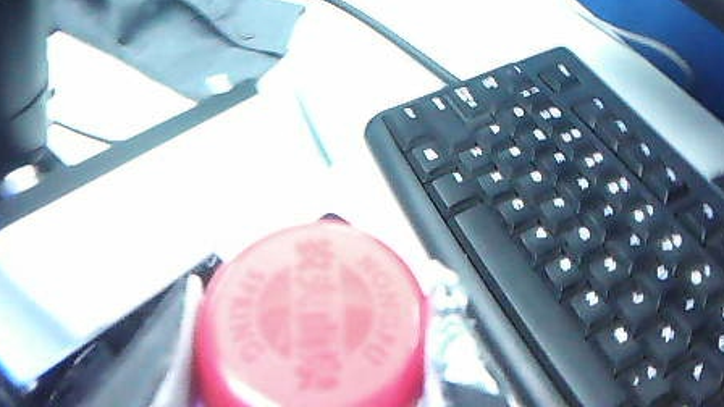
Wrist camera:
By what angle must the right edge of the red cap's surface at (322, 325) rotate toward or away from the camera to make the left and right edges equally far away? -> Turn it 1 degree toward the camera.
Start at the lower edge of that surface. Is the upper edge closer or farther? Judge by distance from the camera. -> Farther.
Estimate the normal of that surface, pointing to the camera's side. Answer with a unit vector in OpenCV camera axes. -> [0.05, -0.68, -0.73]
